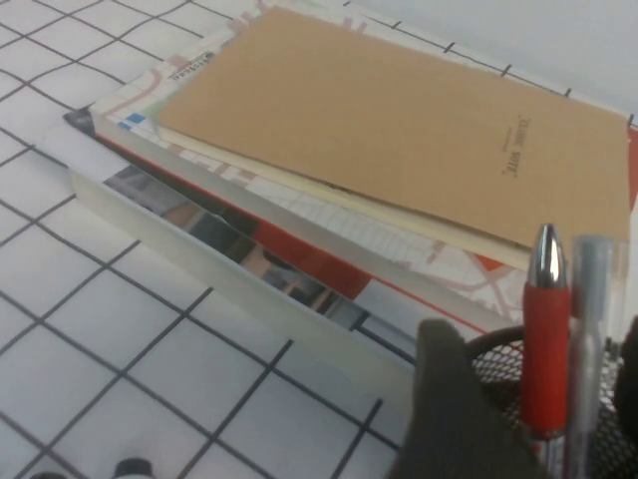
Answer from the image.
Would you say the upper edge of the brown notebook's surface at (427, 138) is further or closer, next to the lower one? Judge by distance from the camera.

further

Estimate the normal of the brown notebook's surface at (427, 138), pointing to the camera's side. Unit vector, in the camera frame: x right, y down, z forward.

[0.13, -0.71, -0.70]

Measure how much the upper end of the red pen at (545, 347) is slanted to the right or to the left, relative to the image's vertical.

right by 1 degree

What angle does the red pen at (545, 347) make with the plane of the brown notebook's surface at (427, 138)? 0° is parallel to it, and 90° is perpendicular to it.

58 degrees

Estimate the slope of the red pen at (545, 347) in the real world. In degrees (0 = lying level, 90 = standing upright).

57 degrees

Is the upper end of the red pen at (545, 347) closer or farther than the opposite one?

closer

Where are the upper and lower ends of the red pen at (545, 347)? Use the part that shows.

(547, 225) and (543, 476)

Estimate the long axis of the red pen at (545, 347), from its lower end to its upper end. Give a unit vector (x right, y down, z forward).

[-0.09, -0.96, -0.27]

